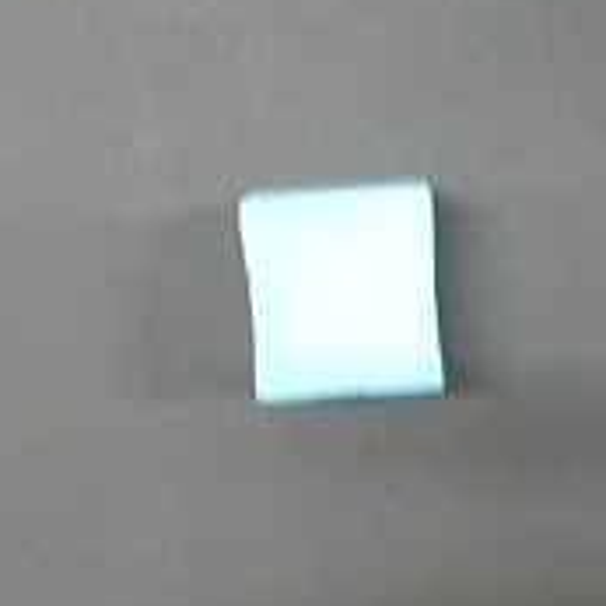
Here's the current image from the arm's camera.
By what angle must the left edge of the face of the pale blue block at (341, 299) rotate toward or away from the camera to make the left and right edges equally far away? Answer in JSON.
{"turn": "toward", "degrees": 1}
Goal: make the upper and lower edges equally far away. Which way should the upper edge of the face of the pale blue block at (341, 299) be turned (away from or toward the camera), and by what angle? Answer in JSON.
{"turn": "away", "degrees": 6}
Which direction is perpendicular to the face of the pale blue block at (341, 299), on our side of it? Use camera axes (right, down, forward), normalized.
x=-0.04, y=0.11, z=-0.99
